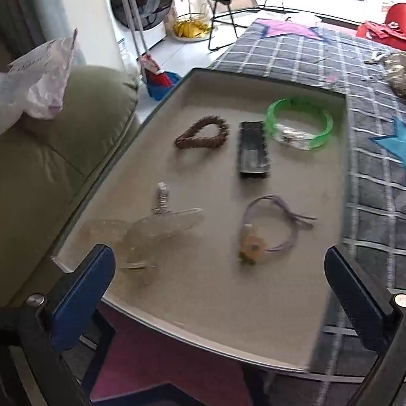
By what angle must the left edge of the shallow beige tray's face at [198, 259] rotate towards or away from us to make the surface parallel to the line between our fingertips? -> Turn it 4 degrees towards us
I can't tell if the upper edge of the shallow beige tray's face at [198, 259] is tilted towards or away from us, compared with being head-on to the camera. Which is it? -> Away from us
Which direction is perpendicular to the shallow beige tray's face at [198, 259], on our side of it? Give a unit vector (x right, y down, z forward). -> (-0.11, -0.51, -0.85)
